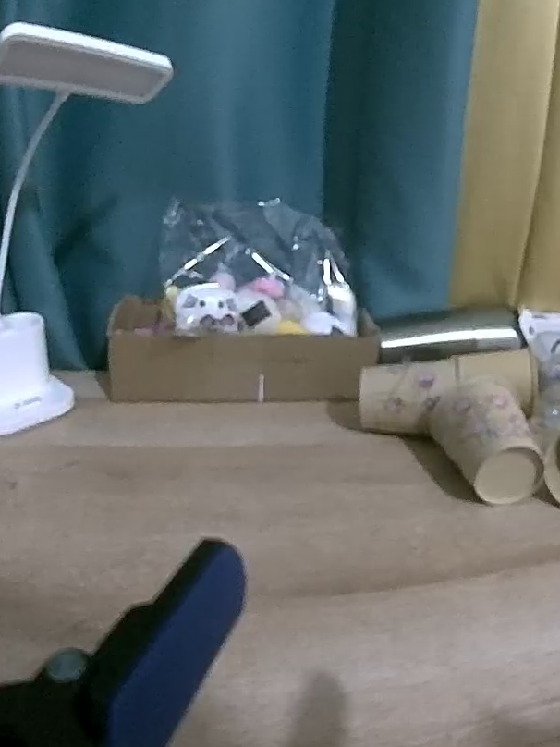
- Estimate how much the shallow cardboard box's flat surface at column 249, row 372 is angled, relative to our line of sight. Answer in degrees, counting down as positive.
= 21
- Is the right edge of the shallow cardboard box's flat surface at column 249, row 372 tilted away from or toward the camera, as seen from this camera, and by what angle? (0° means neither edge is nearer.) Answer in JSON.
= {"direction": "away", "degrees": 3}
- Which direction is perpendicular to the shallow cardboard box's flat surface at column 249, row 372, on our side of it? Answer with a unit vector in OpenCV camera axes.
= [0.09, 0.36, -0.93]
